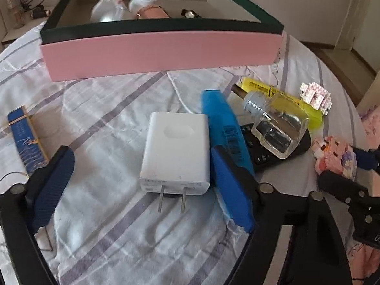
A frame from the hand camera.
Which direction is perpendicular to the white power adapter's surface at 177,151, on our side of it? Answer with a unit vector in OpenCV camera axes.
(0.11, -0.50, -0.86)

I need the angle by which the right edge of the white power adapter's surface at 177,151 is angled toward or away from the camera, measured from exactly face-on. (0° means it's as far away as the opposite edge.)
4 degrees away

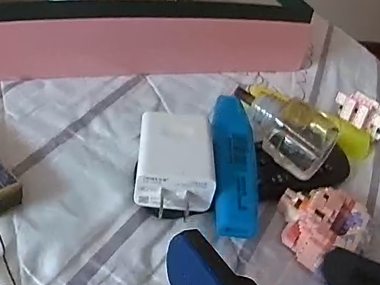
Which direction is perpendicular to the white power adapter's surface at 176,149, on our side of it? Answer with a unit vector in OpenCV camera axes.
(0.16, -0.71, -0.68)

